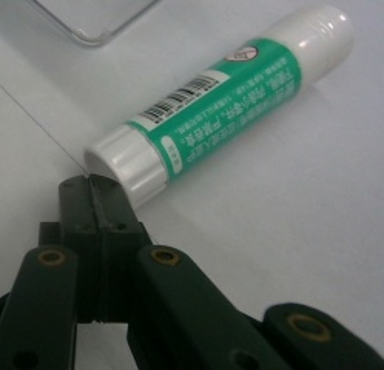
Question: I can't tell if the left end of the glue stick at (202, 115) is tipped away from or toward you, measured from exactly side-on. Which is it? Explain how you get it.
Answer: Ends: left (100, 187); right (345, 15)
Axis, right to left (right, down, forward): x=-0.72, y=0.56, z=-0.40
Result: toward

